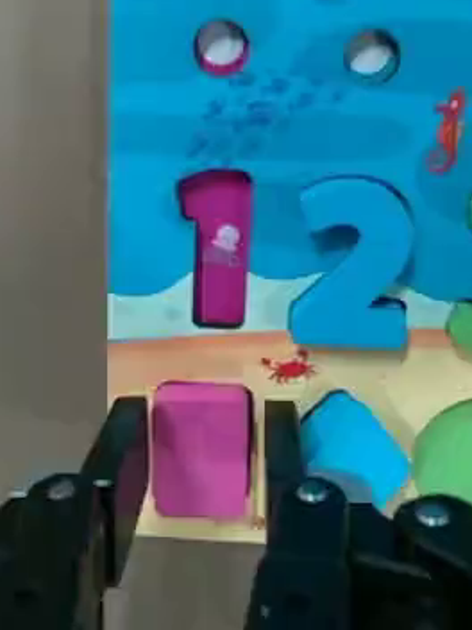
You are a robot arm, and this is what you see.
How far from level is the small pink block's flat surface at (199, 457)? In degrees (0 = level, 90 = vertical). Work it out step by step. Normal (right, down, forward): [-0.03, 0.32, -0.95]
Up: [-0.06, 0.37, -0.93]
Result: 4°.
